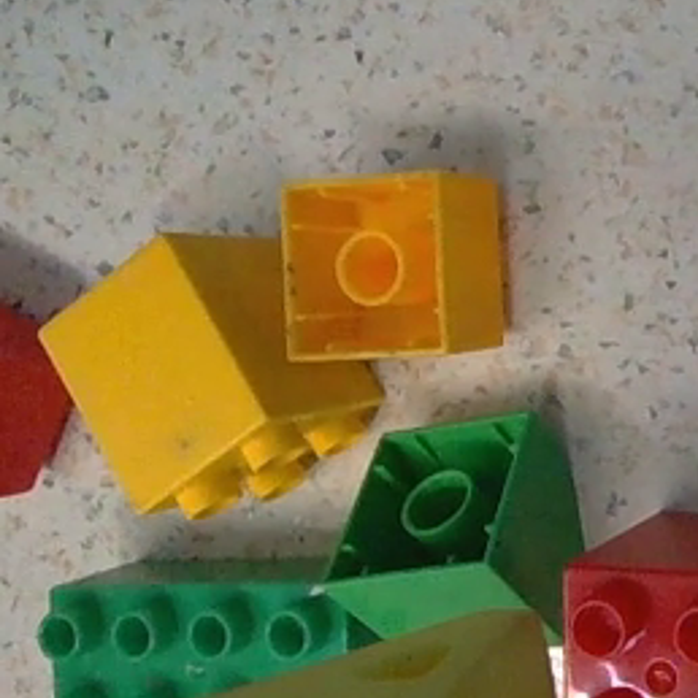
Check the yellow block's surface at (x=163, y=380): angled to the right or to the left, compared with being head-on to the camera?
Left.

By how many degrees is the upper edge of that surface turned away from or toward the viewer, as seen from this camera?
7° toward.

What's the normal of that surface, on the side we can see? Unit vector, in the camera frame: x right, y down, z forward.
[-0.59, 0.07, -0.80]

